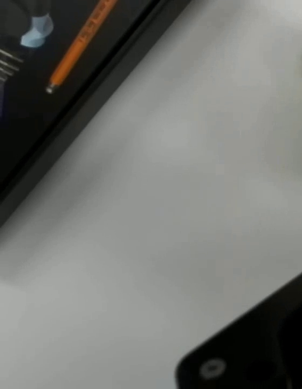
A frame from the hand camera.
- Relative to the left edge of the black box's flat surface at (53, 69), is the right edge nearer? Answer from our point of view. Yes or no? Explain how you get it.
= Normal (right, down, forward): x=-0.24, y=0.23, z=-0.94
Result: Yes.
